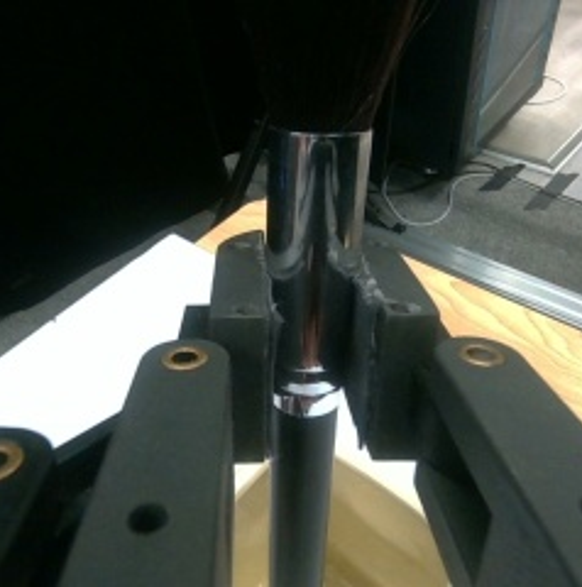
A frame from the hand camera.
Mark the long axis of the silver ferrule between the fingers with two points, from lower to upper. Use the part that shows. <307, 417> and <322, 131>
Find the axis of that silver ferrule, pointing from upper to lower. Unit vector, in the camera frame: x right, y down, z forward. (-0.04, 0.96, 0.27)
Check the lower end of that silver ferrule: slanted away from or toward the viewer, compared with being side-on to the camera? away from the viewer
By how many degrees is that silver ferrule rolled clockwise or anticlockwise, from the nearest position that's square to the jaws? 1 deg clockwise
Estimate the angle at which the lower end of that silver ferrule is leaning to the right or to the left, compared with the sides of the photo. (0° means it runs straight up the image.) 3 deg to the left
